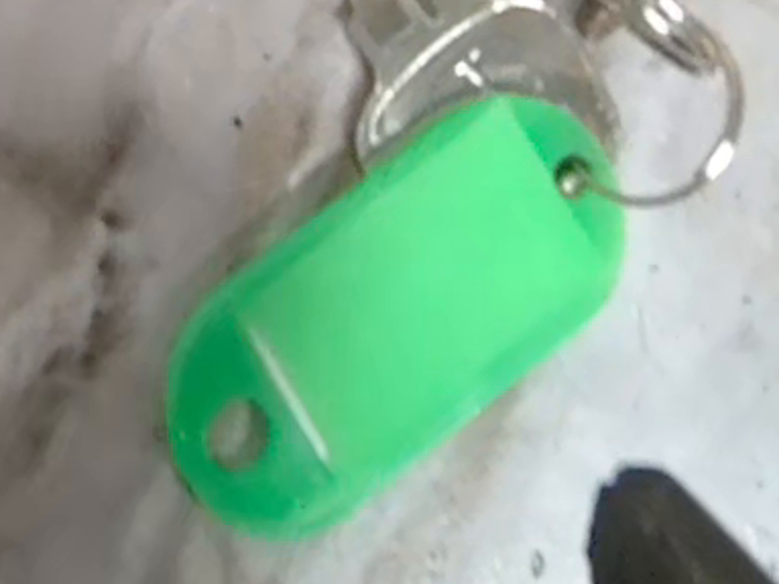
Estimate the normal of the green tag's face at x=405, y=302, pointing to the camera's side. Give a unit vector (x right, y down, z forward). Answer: [0.35, 0.14, -0.93]
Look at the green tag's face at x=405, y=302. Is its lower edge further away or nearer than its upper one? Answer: further away
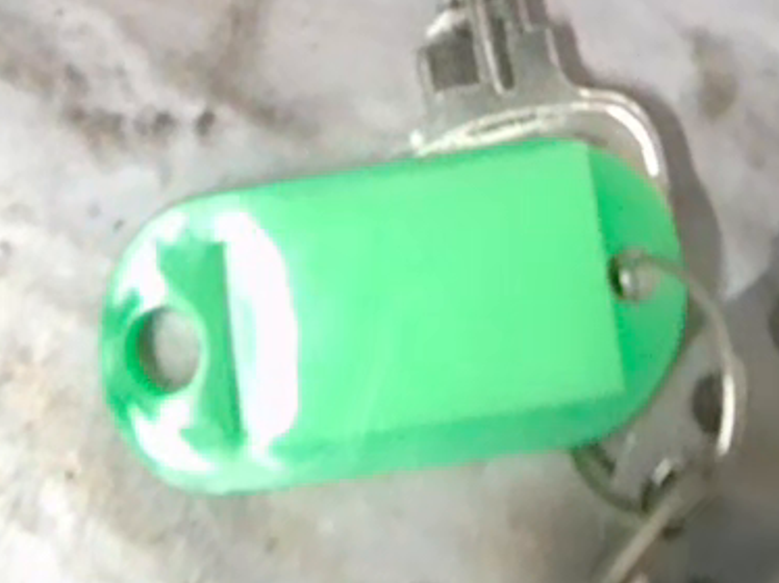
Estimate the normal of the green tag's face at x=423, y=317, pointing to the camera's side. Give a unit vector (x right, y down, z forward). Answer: [-0.24, 0.11, -0.97]
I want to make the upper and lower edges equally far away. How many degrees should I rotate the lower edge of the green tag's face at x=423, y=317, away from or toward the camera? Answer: turn it 7 degrees toward the camera
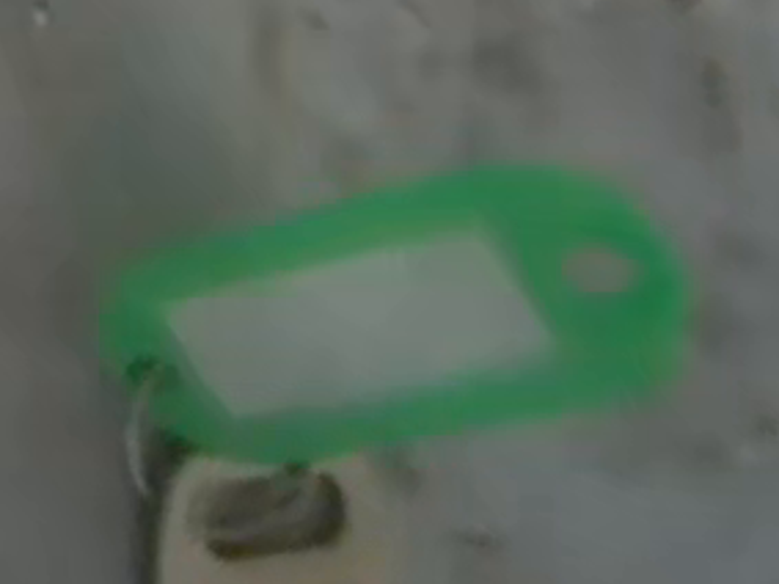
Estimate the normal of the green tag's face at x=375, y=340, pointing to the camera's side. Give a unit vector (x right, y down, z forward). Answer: [0.02, 0.73, -0.68]
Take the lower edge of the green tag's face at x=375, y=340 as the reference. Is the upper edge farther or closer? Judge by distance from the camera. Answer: closer
